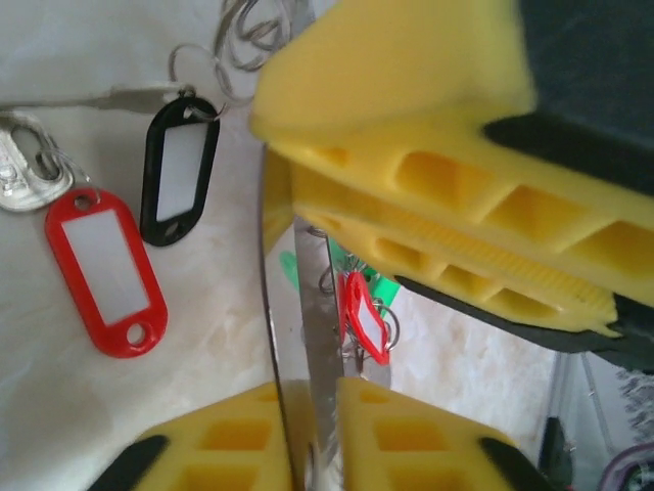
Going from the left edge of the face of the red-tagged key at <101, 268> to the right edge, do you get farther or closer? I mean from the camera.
Farther
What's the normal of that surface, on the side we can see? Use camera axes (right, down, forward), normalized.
(0.82, -0.11, -0.57)
